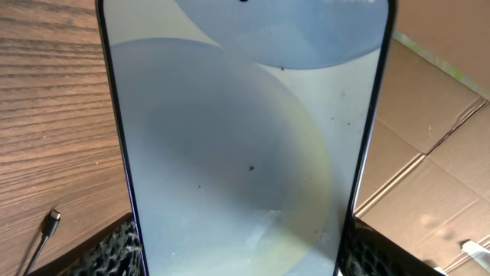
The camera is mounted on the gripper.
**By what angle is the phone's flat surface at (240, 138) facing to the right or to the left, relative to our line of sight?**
4 degrees left

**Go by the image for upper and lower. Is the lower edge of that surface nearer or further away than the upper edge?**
further away

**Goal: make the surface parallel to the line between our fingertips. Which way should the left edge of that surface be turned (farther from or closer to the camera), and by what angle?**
turn it 3 degrees closer to the camera

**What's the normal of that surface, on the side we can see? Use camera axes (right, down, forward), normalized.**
[-0.05, 0.33, -0.94]

